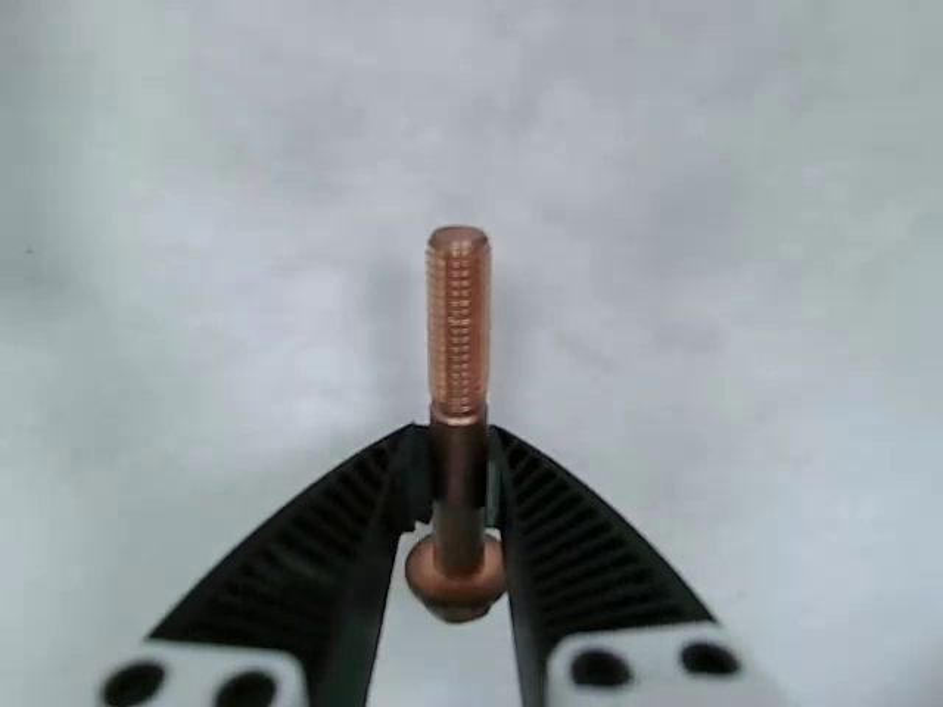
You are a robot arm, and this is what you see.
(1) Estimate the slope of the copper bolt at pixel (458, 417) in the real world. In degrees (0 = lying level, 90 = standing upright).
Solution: 0 deg.
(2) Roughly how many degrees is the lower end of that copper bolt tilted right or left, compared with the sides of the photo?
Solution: Left by 1 deg.
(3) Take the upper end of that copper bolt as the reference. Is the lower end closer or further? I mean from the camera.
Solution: Further.
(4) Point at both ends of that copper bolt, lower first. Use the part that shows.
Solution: (456, 620) and (460, 227)
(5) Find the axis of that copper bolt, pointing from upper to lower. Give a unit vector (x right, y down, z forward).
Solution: [-0.02, 0.91, 0.41]
